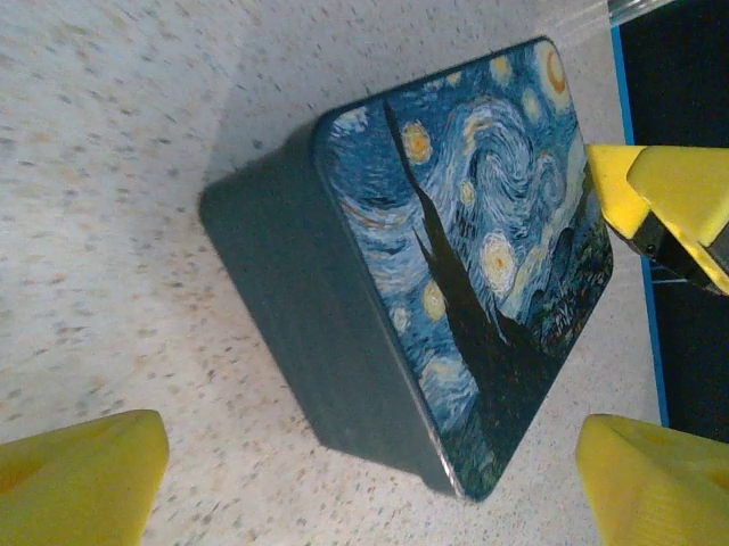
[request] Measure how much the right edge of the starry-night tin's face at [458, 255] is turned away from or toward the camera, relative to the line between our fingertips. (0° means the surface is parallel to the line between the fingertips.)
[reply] 44 deg away from the camera
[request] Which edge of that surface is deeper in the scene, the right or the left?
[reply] the right edge
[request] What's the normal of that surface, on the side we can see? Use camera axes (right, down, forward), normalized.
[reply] [0.68, -0.08, -0.73]
